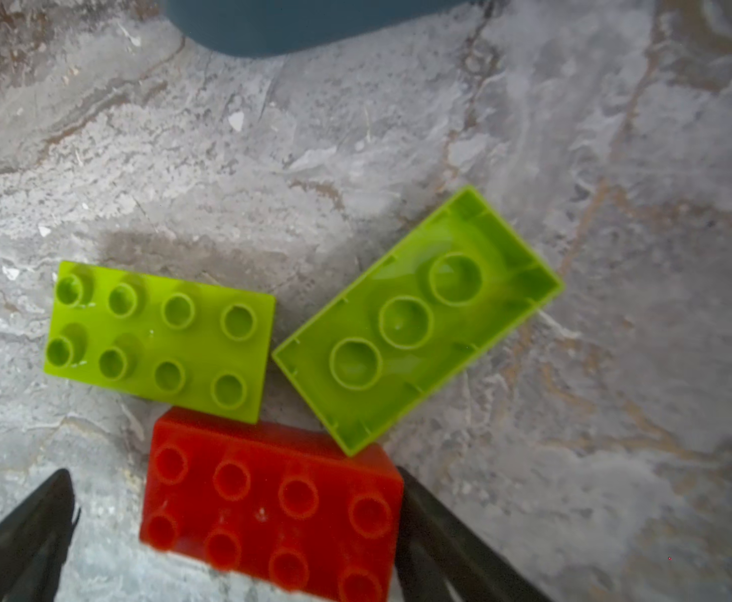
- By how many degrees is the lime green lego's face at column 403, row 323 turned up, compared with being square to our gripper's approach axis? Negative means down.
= 31
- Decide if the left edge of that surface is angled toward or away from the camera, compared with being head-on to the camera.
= Toward.
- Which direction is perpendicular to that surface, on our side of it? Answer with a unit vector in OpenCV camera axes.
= (0.15, -0.05, -0.99)
